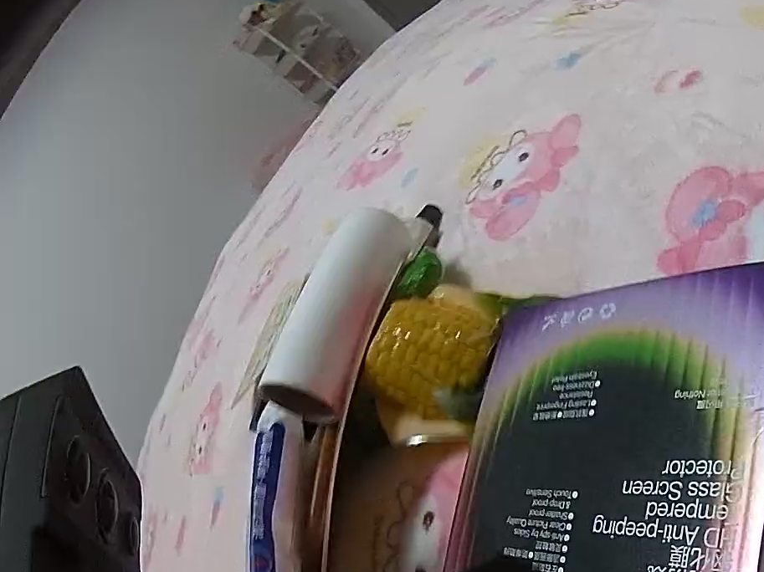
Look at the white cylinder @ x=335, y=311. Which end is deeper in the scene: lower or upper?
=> Upper.
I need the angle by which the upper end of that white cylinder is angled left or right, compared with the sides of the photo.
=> 24 degrees right.
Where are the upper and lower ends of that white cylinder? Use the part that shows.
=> x=385, y=211 and x=296, y=415
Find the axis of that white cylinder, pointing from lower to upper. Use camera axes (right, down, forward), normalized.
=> x=0.32, y=-0.78, z=0.54
